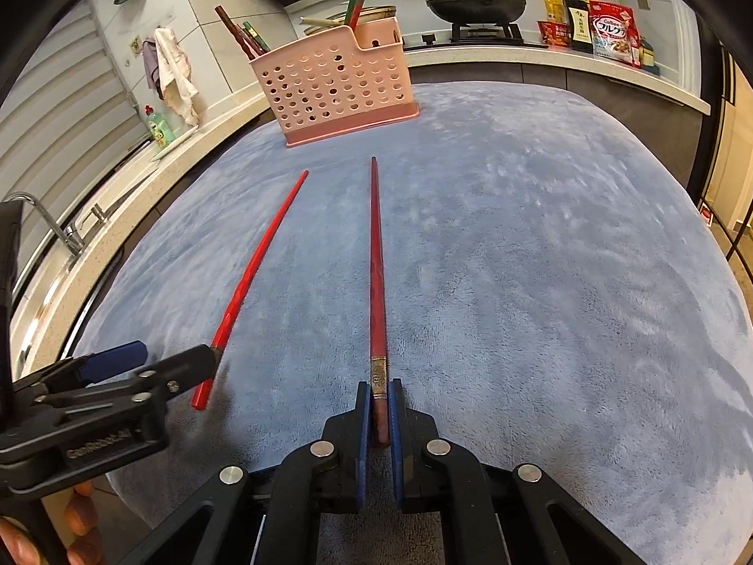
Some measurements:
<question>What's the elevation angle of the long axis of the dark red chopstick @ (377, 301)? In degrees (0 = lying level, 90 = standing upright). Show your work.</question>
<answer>Ends: upper (373, 157); lower (381, 445)
Axis, lower to upper (right, down, forward): x=-0.02, y=-0.74, z=0.67
Up: x=-0.25, y=-0.64, z=-0.73
Result: 1°.</answer>
